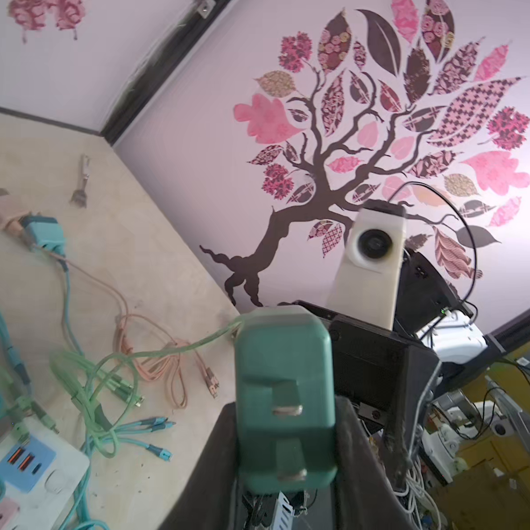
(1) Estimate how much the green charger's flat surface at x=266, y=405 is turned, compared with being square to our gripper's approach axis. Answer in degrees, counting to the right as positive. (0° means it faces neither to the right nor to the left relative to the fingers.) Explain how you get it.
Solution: Normal (right, down, forward): x=-0.01, y=-0.03, z=-1.00
Fingers: x=0.04, y=-0.49, z=0.87
Result: 3
